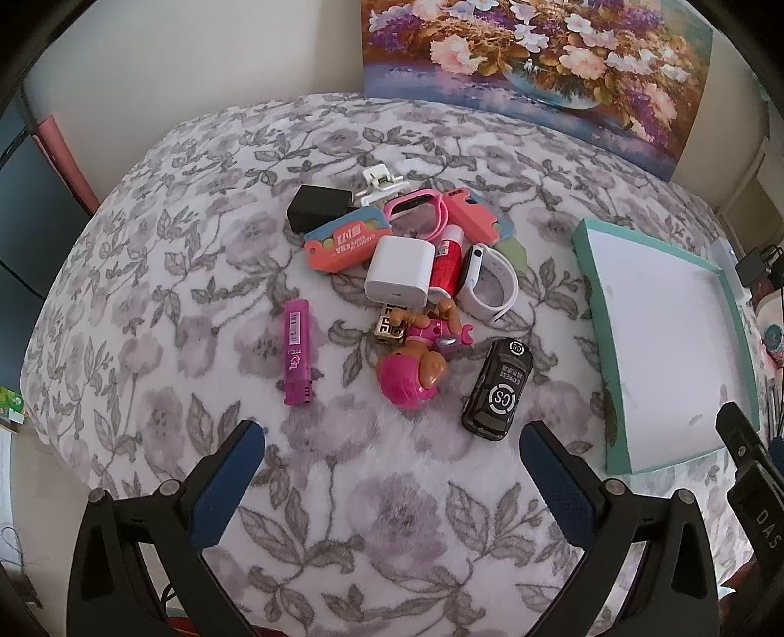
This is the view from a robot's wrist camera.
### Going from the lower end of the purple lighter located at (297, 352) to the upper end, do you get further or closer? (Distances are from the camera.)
Further

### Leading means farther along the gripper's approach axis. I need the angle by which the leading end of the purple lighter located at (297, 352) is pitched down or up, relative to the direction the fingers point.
Up by 51 degrees

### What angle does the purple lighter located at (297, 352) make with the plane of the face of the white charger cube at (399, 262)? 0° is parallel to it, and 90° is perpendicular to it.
0 degrees

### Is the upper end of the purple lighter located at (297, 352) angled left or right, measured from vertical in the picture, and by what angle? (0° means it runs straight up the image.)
0 degrees

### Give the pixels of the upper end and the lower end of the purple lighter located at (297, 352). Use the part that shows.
(297, 299) and (298, 405)

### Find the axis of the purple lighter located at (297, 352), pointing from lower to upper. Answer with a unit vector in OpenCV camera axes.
(-0.13, -0.89, 0.45)

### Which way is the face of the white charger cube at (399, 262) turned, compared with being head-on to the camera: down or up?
Up

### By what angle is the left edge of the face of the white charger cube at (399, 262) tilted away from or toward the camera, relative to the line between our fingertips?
Away by 4 degrees

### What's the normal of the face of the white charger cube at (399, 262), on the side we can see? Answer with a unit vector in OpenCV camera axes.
(-0.06, -0.45, -0.89)

